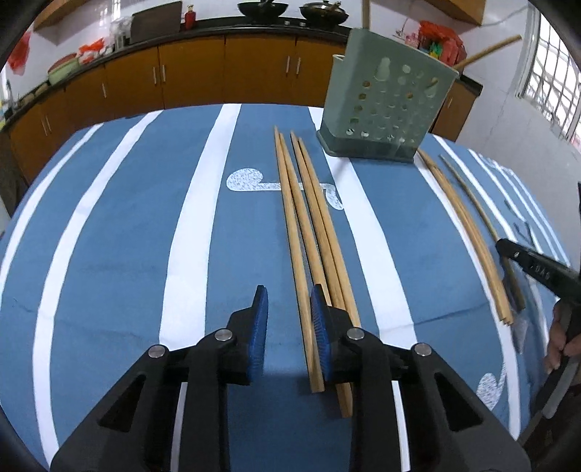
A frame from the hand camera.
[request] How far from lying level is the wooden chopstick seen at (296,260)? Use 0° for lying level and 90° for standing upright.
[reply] 0°
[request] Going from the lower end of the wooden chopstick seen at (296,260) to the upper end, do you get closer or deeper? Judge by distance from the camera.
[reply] deeper
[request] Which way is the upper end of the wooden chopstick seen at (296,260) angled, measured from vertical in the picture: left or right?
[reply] left
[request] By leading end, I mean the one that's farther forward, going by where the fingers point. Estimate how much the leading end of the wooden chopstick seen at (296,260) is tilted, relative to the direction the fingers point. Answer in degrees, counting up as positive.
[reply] 38
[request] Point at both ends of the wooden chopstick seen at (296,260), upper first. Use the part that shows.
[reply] (275,127) and (316,392)
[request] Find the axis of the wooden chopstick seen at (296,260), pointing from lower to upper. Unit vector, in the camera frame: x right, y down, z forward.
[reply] [-0.12, -0.80, 0.58]
